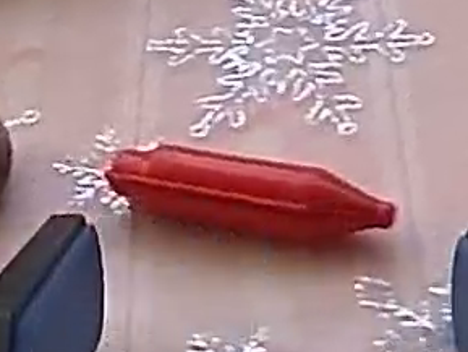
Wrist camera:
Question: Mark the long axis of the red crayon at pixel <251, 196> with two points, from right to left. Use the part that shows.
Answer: <395, 219> and <107, 170>

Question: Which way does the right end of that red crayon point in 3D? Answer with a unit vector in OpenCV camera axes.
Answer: x=0.94, y=0.16, z=-0.29

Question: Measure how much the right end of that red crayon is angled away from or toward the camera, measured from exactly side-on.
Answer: 16 degrees toward the camera

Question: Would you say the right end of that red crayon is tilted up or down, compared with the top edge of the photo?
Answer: down

